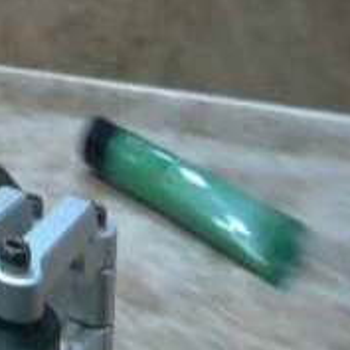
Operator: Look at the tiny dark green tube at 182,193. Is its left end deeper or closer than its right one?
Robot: Deeper.
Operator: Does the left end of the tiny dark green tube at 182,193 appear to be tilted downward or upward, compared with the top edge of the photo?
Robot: Up.
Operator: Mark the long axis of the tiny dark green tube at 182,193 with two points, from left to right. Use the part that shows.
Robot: 85,136 and 299,261
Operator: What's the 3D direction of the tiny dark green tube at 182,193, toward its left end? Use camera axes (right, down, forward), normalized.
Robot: x=-0.89, y=-0.39, z=0.25
